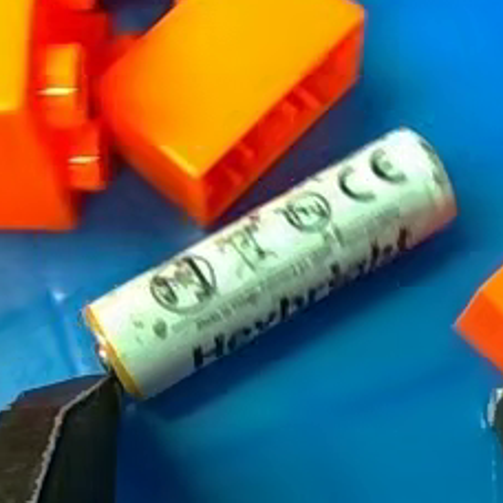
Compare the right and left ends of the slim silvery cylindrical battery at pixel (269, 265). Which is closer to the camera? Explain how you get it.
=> Ends: right (440, 161); left (103, 366)
Axis, left to right (right, down, forward): [0.84, -0.50, 0.21]
Result: Left.
